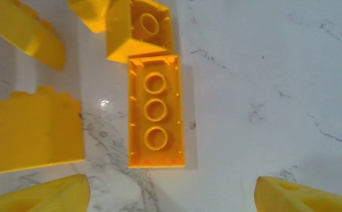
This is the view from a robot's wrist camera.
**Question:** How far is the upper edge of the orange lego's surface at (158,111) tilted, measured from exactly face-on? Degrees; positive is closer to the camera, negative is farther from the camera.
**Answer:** -10

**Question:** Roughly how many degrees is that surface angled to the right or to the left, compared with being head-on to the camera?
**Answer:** left by 15 degrees

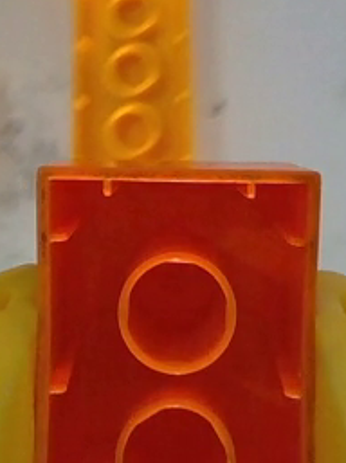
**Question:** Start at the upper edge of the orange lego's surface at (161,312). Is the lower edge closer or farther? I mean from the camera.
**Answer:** farther

